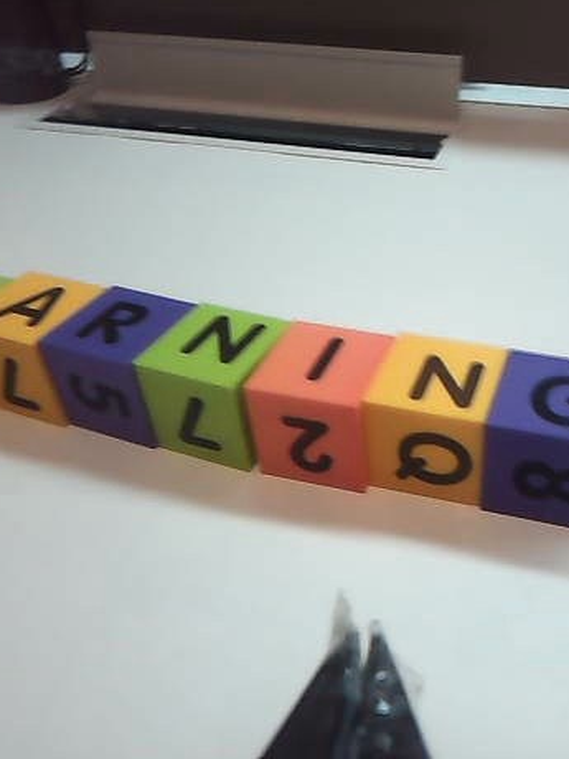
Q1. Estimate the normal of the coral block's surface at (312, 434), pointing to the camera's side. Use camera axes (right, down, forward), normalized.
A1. [-0.38, 0.60, -0.71]

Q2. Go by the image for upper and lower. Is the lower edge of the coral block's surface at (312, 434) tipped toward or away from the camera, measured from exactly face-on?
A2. Away

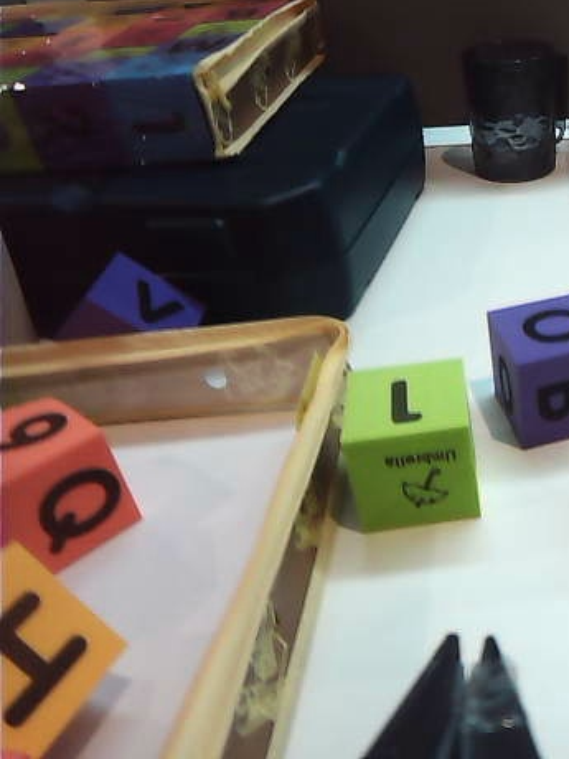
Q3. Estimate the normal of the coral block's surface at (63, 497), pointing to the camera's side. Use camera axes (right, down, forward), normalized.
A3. [0.61, 0.30, -0.73]

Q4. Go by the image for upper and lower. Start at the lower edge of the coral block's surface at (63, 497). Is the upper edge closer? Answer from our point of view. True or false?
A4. True

